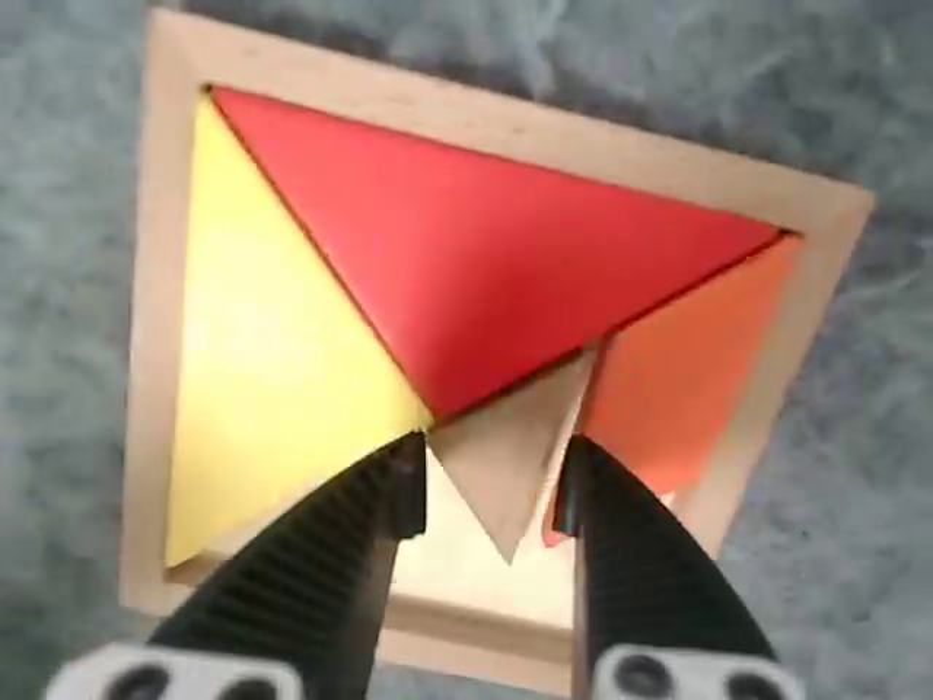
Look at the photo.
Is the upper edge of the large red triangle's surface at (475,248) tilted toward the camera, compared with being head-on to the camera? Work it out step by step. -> Normal (right, down, forward): [-0.03, 0.35, -0.94]
Result: yes
